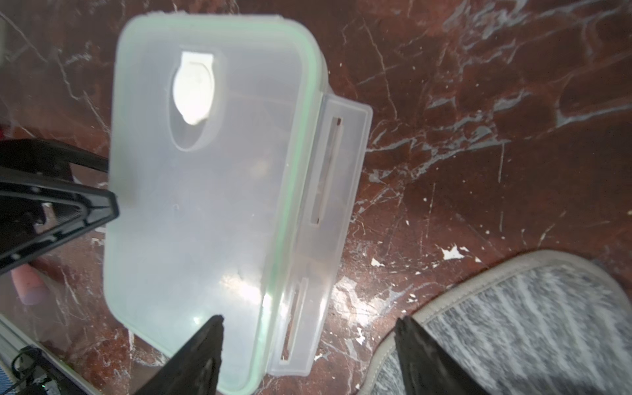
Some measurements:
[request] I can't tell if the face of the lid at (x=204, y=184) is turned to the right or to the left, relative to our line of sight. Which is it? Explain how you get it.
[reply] Normal (right, down, forward): (-0.28, 0.08, -0.96)
Result: to the left
